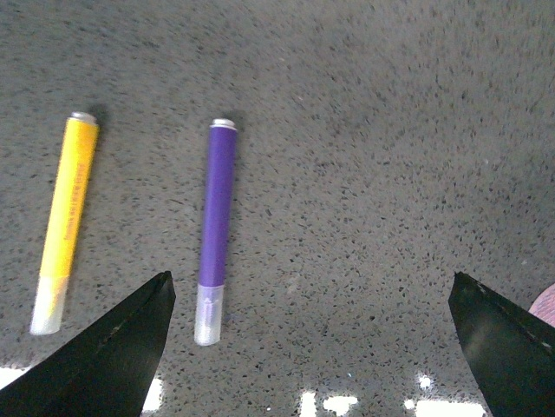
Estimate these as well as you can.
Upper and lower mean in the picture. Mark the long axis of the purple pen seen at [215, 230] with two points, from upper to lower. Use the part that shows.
[223, 119] and [207, 345]

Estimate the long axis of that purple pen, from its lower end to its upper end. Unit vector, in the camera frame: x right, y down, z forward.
(0.07, -1.00, 0.01)

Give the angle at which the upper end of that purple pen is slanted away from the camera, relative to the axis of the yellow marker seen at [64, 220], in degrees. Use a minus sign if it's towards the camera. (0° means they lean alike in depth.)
4

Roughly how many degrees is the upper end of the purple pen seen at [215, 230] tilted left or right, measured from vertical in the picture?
Right by 4 degrees

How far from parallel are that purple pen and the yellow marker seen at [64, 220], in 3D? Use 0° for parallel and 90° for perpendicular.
9 degrees

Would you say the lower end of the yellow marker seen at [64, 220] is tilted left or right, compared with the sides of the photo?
Left

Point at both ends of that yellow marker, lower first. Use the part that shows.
[43, 334] and [84, 113]

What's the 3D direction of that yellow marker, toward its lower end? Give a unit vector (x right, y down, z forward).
(-0.21, 0.98, 0.03)

